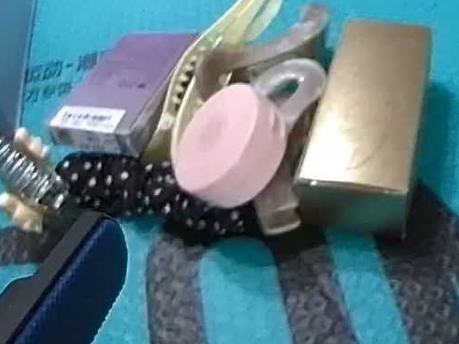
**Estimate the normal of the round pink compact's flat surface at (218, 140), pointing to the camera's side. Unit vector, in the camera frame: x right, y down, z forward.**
x=-0.68, y=-0.43, z=-0.59

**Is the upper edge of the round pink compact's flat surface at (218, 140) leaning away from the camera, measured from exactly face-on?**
yes

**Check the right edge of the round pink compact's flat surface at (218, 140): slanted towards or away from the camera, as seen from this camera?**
towards

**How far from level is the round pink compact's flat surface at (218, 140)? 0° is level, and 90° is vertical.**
28 degrees

